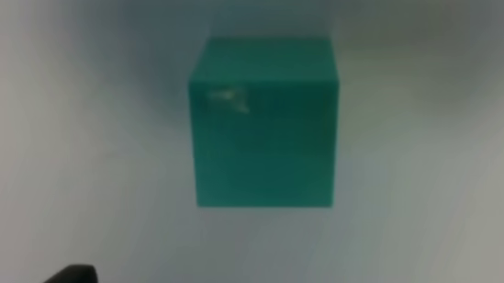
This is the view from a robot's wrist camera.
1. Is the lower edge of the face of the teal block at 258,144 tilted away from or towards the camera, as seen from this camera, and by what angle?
24 deg away from the camera
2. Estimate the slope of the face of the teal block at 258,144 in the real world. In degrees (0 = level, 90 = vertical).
3 deg
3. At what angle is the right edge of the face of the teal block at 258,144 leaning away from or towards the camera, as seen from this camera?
1 deg towards the camera
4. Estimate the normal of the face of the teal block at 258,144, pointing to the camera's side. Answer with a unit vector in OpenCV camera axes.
(-0.03, 0.40, -0.91)
